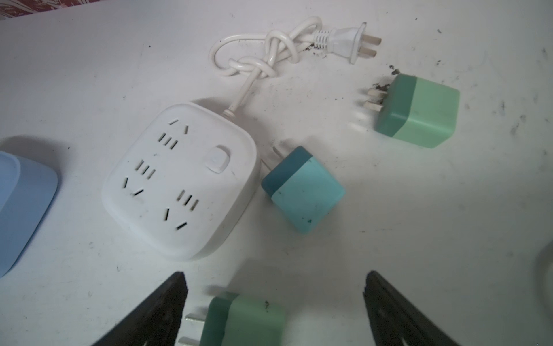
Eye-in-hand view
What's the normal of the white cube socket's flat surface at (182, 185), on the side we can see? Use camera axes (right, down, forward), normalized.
x=-0.09, y=-0.33, z=-0.94
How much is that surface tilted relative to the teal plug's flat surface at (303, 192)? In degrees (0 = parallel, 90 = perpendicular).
4 degrees
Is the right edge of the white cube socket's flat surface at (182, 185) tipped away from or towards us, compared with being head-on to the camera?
towards us
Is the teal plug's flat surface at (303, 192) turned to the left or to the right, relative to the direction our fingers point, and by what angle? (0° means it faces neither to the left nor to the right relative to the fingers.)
5 degrees to the left
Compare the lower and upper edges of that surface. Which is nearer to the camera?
the lower edge
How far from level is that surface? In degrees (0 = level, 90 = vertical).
4 degrees
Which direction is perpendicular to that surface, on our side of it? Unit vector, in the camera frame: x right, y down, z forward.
x=-0.05, y=-0.28, z=-0.96
